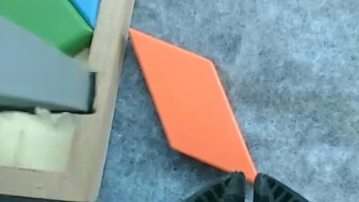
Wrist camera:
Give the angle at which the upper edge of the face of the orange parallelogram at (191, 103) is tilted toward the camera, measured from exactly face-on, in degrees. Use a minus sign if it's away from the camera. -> -9
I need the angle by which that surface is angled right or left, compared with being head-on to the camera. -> 7 degrees left
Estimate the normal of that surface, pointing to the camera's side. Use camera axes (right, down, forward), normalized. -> (-0.15, -0.16, -0.98)
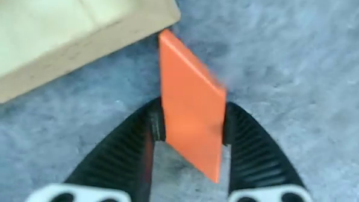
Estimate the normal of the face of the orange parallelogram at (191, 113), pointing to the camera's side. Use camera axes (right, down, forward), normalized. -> (-0.23, 0.55, -0.80)
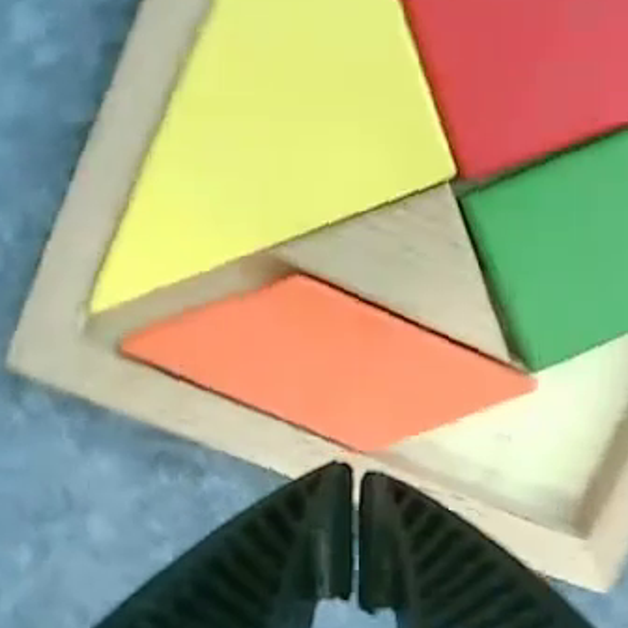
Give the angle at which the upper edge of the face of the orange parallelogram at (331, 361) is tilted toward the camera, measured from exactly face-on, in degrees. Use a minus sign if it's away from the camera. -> 14
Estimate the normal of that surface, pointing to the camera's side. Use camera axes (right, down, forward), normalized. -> (-0.01, 0.18, -0.98)
